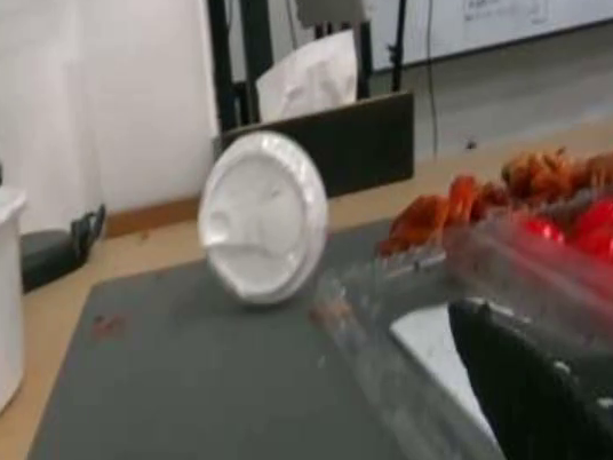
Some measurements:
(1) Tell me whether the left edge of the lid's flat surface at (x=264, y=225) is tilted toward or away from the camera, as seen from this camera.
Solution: Away.
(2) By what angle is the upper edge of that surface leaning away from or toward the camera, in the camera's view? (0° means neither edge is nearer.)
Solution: 4° toward.
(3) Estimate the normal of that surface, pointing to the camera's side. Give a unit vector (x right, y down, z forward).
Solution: x=-0.16, y=0.07, z=-0.98
